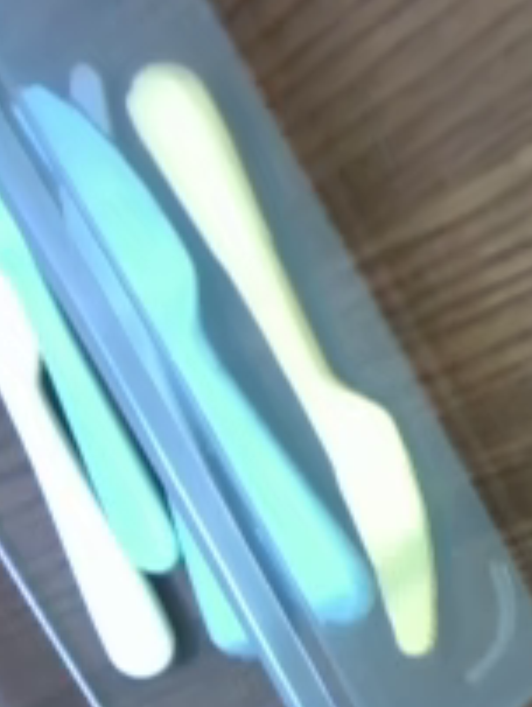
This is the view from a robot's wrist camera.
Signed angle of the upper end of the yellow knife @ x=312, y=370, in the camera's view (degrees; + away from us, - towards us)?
10
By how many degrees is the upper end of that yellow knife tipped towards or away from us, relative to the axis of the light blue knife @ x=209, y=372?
Towards by 3 degrees.
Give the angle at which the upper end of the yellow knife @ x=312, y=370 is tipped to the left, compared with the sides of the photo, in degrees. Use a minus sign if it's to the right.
29
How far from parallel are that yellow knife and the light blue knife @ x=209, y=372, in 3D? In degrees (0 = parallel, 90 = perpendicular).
3 degrees.
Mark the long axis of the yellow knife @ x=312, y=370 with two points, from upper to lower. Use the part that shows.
x=144, y=66 and x=459, y=635
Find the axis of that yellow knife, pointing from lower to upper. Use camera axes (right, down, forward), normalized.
(-0.41, -0.89, 0.19)
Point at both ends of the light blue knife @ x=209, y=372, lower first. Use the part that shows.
x=348, y=624 and x=50, y=83
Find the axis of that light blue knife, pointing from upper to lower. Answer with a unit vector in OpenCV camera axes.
(0.40, 0.89, -0.24)
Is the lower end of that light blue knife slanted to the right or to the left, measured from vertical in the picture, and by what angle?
Right by 29 degrees.
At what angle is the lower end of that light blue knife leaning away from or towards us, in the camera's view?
Towards by 14 degrees.
